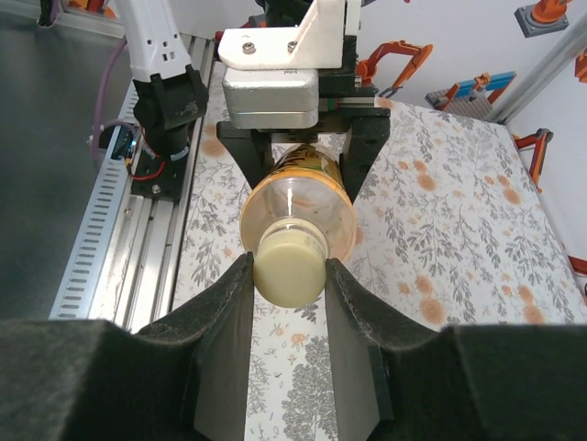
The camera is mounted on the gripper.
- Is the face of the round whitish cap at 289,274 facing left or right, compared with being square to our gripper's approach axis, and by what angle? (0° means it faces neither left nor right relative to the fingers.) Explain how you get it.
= Normal (right, down, forward): [0.00, 0.29, -0.96]
Fingers: [0.01, -0.77, 0.64]
Result: right by 1 degree
